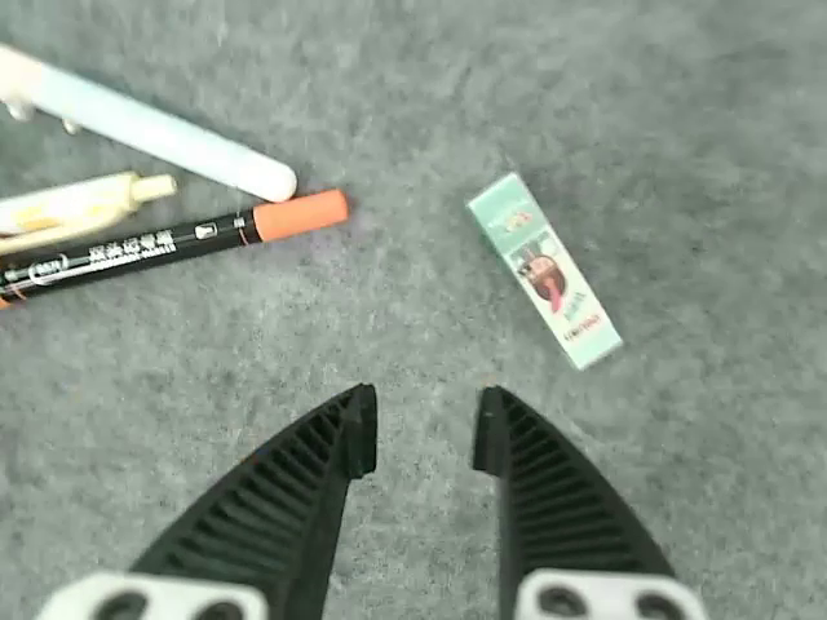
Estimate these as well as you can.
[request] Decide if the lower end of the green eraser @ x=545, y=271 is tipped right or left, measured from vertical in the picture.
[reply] Right.
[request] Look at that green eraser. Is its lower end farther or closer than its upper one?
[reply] Farther.
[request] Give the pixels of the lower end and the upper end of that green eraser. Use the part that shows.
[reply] x=601, y=357 and x=490, y=186
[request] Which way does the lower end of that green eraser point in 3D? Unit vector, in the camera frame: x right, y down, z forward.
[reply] (0.57, 0.81, 0.15)
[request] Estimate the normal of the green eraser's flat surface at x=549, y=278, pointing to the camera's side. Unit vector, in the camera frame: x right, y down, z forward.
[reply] (0.00, 0.18, -0.98)
